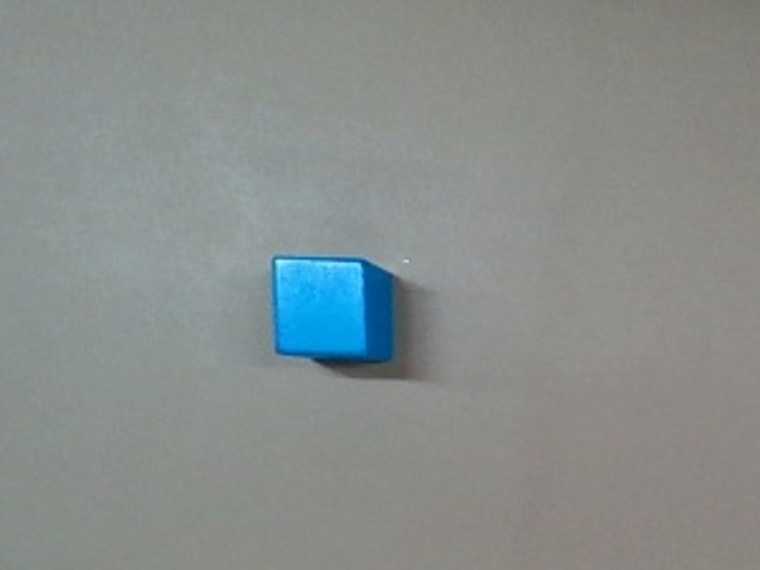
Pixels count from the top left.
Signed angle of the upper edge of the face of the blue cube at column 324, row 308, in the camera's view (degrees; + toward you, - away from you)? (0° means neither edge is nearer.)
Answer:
-6
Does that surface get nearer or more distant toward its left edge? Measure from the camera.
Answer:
more distant
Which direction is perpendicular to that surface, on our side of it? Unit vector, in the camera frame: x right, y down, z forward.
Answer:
x=-0.26, y=-0.13, z=-0.96
